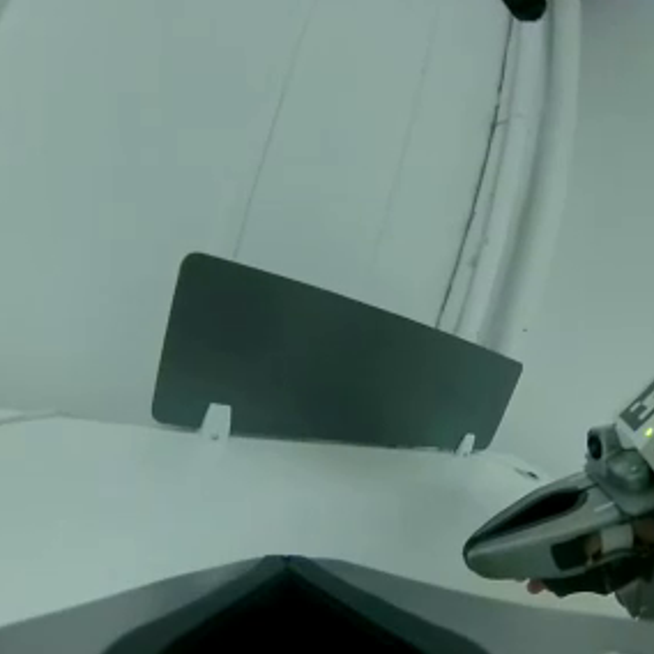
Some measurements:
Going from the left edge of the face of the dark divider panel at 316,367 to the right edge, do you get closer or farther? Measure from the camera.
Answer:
Farther.
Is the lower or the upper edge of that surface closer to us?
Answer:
Upper.
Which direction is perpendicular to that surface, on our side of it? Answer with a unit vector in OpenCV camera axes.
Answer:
[0.48, 0.22, -0.85]
